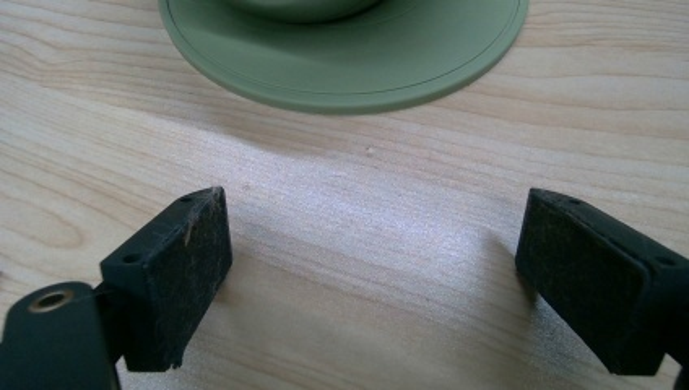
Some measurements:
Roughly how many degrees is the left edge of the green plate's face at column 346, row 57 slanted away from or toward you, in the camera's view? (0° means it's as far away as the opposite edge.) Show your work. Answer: Normal (right, down, forward): [0.00, -0.41, -0.91]
Result: 1 deg toward
